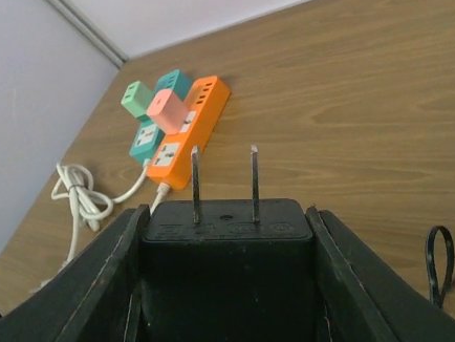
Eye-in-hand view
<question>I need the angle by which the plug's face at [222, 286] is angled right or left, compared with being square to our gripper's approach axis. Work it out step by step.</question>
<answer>Normal (right, down, forward): (-0.01, 0.33, -0.94)
Fingers: (0.00, -0.60, 0.80)
Result: 0°</answer>
